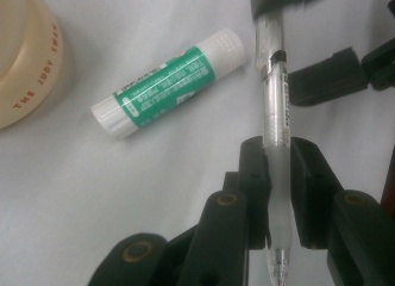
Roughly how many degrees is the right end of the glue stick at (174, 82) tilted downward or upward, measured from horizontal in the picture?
33 degrees upward.
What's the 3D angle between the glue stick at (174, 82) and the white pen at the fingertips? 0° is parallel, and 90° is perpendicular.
54 degrees.
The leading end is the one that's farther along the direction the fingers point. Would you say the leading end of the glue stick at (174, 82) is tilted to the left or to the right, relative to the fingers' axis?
To the right.
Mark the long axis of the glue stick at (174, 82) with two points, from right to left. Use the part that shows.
(240, 40) and (103, 127)
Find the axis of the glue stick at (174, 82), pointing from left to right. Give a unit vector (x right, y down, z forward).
[0.81, -0.59, 0.06]
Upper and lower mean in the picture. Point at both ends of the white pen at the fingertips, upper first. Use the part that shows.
(272, 11) and (282, 285)
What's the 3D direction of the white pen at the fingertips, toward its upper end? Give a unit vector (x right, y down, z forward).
[0.00, -0.99, 0.13]
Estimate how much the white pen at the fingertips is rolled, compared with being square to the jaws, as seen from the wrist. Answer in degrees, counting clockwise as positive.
-2
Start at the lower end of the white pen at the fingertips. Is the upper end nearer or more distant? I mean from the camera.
More distant.
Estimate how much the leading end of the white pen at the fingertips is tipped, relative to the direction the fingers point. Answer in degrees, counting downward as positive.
-65
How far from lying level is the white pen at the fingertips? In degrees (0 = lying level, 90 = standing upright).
2 degrees.
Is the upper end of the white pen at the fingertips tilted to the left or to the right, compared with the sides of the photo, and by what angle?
2 degrees to the left.
